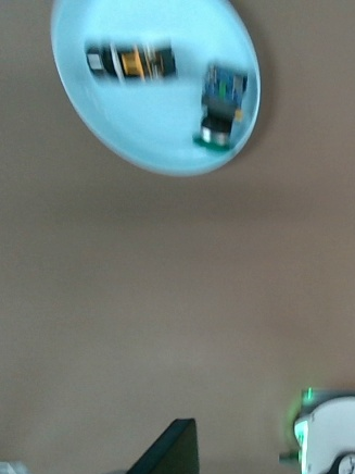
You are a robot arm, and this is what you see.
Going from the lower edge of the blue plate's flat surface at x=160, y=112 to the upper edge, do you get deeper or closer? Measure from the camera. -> closer
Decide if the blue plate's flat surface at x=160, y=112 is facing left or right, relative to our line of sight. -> left
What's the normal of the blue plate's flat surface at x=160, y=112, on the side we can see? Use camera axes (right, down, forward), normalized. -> [-0.34, 0.47, -0.81]
